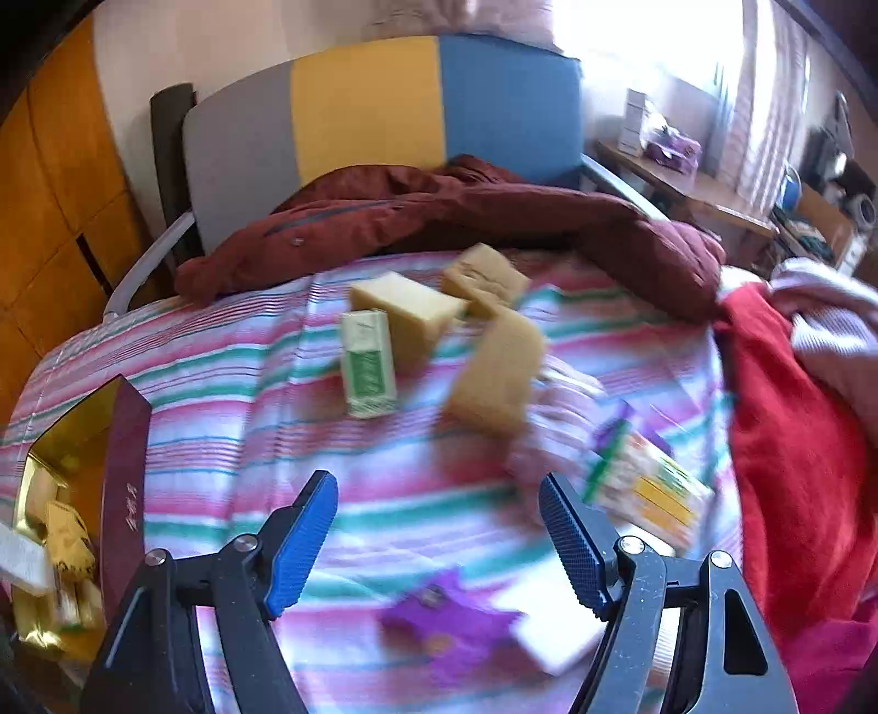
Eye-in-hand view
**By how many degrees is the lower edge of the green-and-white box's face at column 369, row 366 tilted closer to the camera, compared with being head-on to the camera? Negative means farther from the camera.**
1

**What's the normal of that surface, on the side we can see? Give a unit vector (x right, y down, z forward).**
[0.29, -0.04, -0.95]

